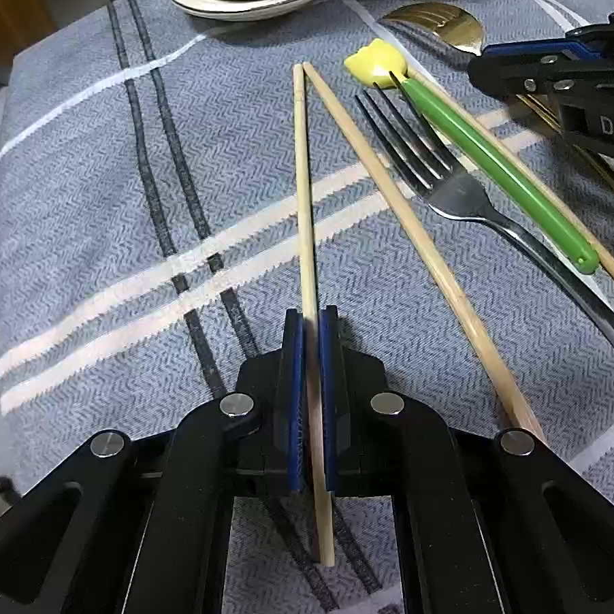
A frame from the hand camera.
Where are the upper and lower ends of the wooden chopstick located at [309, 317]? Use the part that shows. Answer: [297, 63] and [323, 566]
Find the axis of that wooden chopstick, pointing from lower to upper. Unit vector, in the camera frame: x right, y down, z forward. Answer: (-0.05, -0.95, 0.30)
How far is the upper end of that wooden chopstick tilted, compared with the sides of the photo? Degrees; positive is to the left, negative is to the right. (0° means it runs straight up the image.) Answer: 3
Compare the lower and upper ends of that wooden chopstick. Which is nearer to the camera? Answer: lower
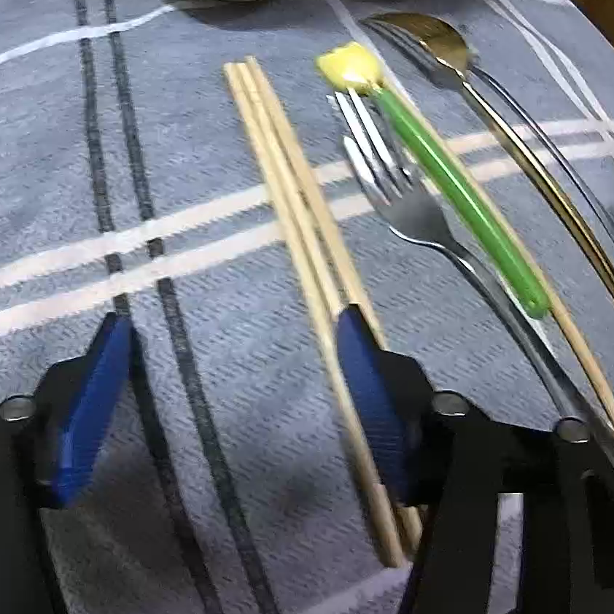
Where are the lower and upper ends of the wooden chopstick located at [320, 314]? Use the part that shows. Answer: [391, 567] and [236, 60]
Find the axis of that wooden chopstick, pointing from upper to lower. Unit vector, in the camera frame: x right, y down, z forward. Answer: (0.28, 0.92, -0.25)
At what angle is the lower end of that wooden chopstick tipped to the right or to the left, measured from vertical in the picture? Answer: right by 17 degrees
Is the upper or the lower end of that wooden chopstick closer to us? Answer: lower
